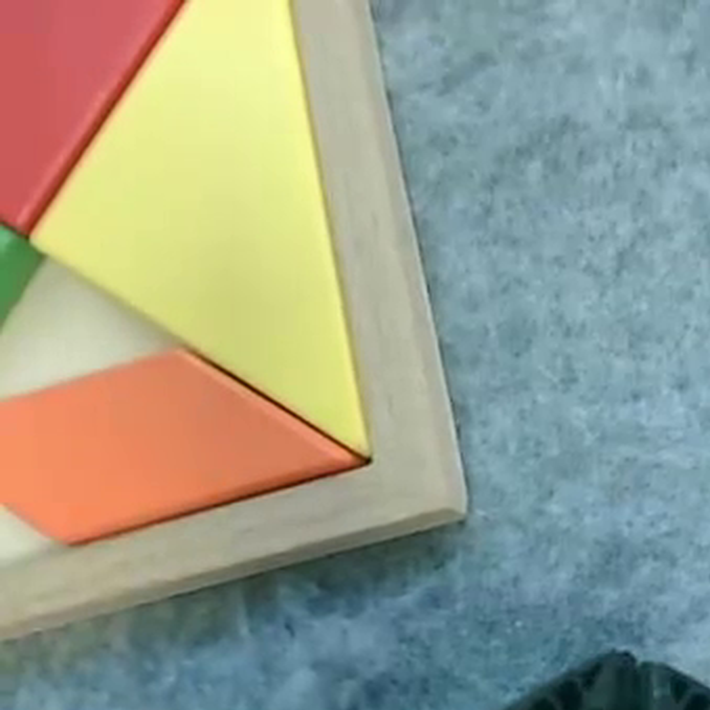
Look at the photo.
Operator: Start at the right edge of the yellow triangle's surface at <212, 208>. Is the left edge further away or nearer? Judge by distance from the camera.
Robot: Further away
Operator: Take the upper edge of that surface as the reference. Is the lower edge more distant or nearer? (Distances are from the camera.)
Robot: Nearer
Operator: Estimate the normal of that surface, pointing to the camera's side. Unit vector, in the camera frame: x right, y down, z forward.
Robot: x=-0.42, y=-0.29, z=-0.86
